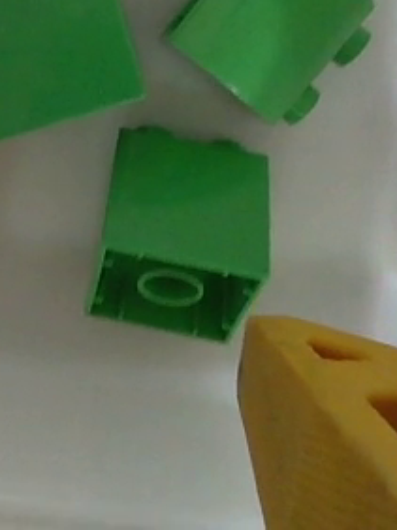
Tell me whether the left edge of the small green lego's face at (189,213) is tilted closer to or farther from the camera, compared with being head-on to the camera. Closer to the camera.
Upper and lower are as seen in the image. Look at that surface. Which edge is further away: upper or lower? The upper edge.
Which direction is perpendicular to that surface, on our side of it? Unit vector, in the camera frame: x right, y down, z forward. [0.33, -0.40, -0.85]
